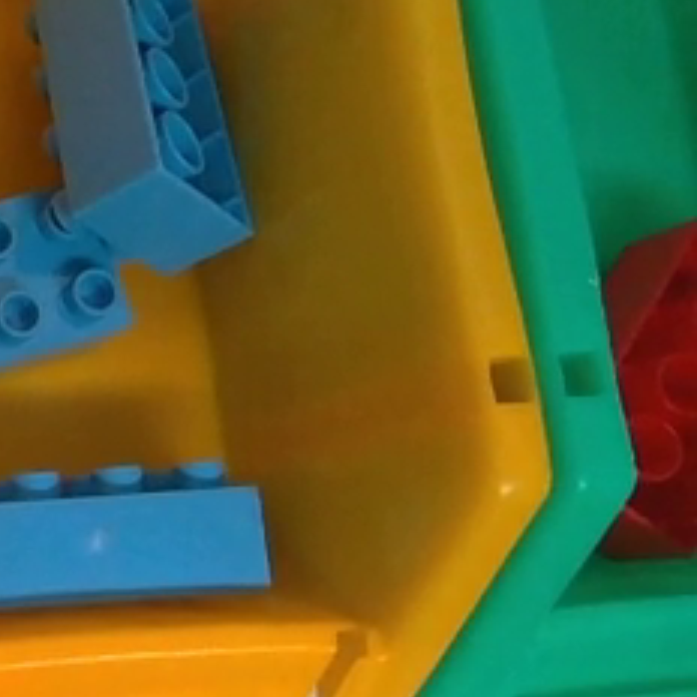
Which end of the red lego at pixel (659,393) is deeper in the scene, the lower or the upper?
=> The upper end
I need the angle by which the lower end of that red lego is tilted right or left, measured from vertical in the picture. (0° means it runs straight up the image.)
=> 4 deg right
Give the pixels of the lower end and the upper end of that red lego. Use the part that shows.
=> (670,560) and (648,227)
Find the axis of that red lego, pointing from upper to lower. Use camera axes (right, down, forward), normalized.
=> [0.01, 0.95, -0.30]
